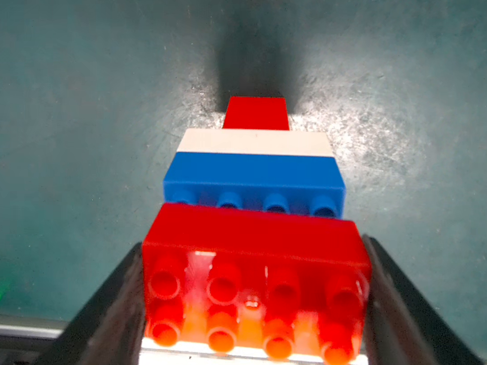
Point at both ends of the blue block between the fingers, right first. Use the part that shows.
[345, 191] and [164, 173]
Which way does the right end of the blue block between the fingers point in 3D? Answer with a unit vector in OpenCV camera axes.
(0.99, 0.09, -0.08)
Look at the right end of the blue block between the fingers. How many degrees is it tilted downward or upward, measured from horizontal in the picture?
Down by 6°
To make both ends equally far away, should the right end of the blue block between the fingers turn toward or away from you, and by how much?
Turn it away from me by 3°
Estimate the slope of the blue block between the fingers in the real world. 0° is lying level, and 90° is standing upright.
2°
